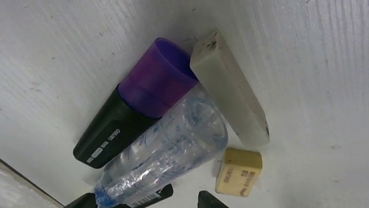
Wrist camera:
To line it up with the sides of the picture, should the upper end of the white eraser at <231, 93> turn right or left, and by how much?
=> Turn it 31° right.
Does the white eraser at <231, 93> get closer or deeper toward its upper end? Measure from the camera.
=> Closer.
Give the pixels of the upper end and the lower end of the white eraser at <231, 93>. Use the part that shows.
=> <199, 40> and <262, 145>
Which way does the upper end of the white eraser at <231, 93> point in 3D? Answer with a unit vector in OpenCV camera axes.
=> x=-0.54, y=-0.70, z=-0.47
